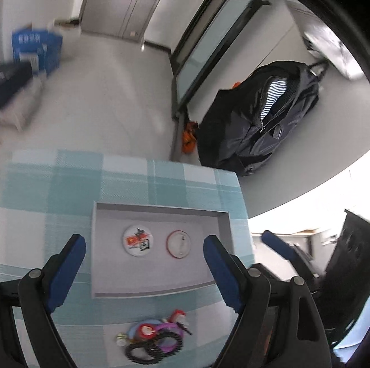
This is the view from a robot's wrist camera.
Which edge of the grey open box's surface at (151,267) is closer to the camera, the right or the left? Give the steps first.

Normal (right, down, forward): (0.52, -0.39, -0.76)
Result: the left edge

